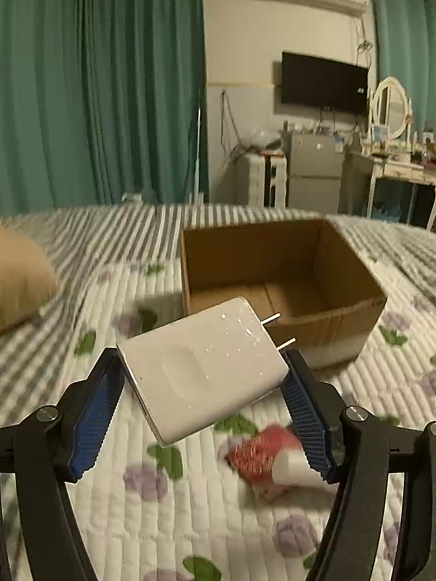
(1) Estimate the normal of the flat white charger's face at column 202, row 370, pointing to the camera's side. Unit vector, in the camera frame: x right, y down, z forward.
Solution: (0.15, -0.45, -0.88)
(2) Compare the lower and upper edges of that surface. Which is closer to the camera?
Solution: lower
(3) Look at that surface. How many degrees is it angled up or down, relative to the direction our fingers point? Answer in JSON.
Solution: {"direction": "up", "degrees": 45}
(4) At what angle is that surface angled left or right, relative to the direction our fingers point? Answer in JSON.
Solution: {"direction": "right", "degrees": 7}
